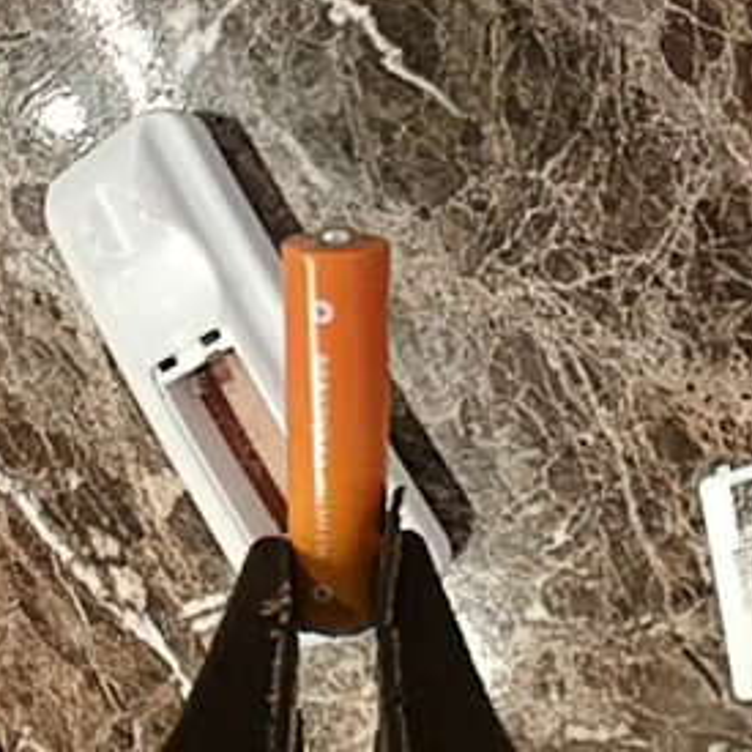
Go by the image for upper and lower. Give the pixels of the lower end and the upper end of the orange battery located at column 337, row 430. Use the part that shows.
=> column 334, row 630 and column 339, row 231
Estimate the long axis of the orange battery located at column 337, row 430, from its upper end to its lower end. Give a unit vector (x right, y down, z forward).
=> (-0.02, 0.96, 0.27)
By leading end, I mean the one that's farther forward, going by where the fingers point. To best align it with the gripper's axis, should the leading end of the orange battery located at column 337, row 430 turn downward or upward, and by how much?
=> turn it downward by 63°
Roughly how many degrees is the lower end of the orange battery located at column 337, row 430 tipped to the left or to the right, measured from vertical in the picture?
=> to the left by 1°
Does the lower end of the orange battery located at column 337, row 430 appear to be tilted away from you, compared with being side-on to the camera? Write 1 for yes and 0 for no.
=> 1
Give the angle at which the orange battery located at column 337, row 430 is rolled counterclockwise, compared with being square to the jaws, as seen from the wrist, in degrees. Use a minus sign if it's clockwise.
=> -1
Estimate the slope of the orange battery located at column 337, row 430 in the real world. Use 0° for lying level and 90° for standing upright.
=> 2°
